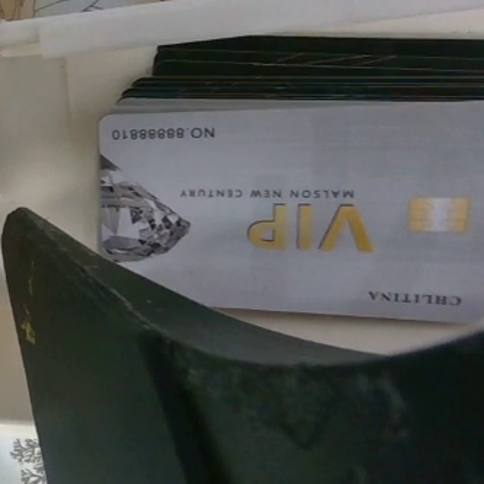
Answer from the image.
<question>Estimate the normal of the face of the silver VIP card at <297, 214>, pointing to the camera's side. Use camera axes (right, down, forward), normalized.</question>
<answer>[0.15, 0.34, -0.93]</answer>
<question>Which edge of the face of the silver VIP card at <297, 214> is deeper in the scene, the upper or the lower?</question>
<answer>The lower edge</answer>
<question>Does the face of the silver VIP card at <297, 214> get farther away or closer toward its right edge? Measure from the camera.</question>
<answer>Farther away</answer>
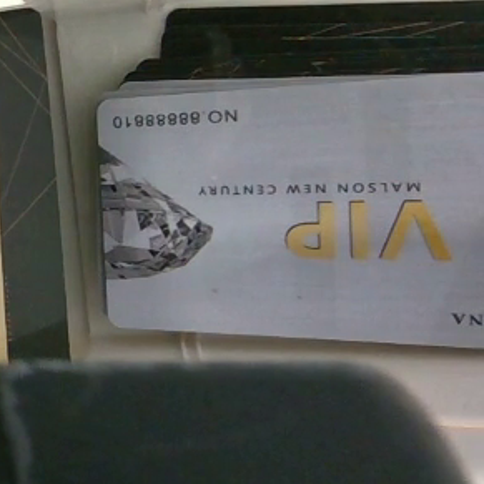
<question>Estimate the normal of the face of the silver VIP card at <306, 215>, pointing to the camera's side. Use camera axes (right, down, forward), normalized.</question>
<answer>[0.10, 0.19, -0.98]</answer>
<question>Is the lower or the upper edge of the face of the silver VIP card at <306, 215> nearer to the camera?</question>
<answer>The upper edge</answer>
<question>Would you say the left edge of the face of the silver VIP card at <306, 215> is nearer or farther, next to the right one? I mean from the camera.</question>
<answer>Nearer</answer>
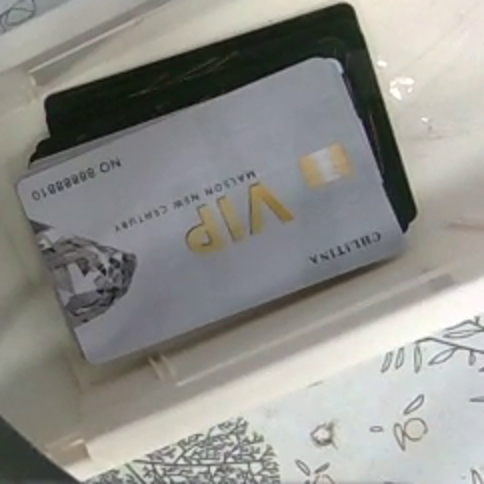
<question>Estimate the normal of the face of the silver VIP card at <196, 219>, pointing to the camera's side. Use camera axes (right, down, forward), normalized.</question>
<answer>[0.18, 0.04, -0.98]</answer>
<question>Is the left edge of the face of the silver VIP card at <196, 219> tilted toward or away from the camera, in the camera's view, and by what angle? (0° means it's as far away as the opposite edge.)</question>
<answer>8° toward the camera</answer>
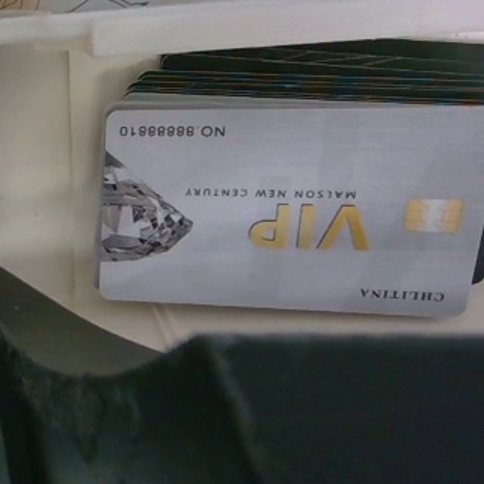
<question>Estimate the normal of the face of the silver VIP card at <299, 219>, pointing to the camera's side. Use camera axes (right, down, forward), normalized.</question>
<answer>[0.28, 0.39, -0.88]</answer>
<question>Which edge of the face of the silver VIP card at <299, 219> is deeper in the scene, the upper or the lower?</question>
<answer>The lower edge</answer>
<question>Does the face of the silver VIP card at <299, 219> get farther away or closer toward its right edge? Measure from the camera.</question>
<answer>Farther away</answer>
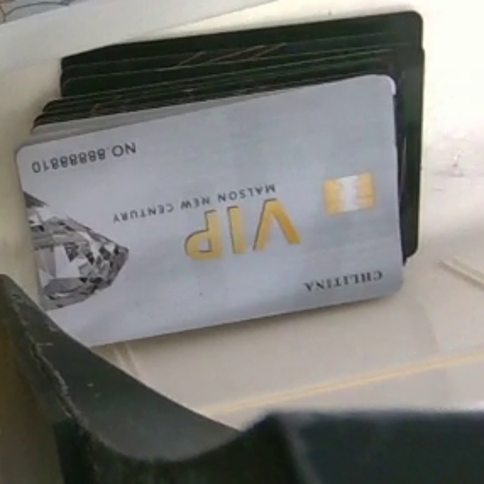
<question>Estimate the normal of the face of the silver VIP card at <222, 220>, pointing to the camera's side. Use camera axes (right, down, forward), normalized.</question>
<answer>[0.31, 0.27, -0.91]</answer>
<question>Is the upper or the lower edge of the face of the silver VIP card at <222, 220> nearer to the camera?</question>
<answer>The upper edge</answer>
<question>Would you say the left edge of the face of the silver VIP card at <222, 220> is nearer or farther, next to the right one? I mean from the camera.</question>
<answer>Nearer</answer>
